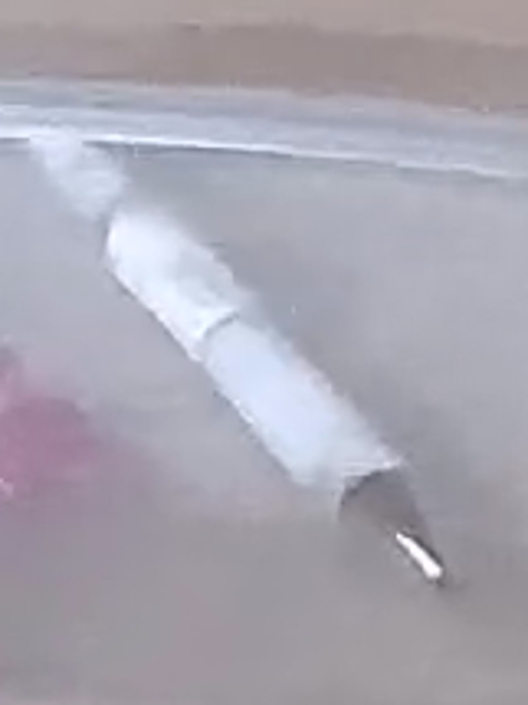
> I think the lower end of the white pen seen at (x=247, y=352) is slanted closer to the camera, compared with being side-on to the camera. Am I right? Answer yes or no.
No
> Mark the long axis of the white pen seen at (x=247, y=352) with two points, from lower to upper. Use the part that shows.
(x=448, y=580) and (x=40, y=131)
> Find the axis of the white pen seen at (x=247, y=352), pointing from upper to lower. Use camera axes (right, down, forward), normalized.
x=0.63, y=0.72, z=0.30
